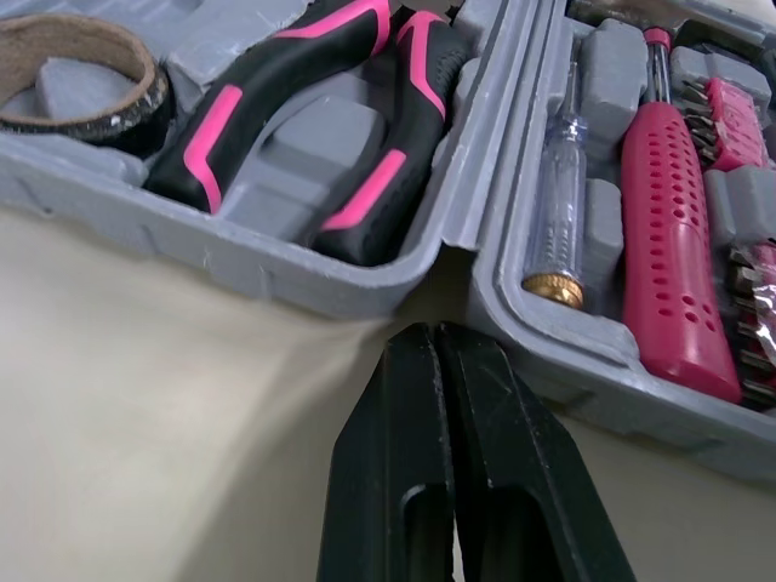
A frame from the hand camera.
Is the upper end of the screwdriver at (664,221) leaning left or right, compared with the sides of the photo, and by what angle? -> left by 5°
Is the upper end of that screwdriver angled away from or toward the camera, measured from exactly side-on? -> away from the camera
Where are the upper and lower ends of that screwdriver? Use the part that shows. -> (645,30) and (681,402)
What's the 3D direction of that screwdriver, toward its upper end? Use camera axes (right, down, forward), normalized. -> (0.28, -0.76, 0.59)
